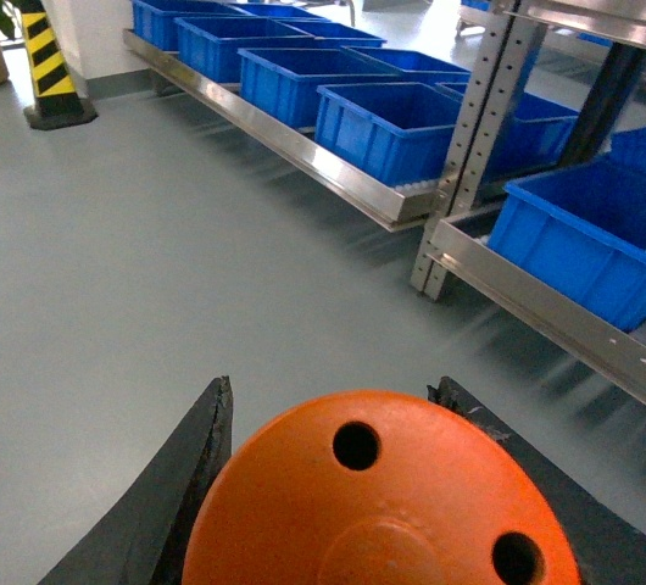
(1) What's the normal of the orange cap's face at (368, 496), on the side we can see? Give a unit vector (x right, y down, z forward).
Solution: (0.04, -0.42, -0.91)
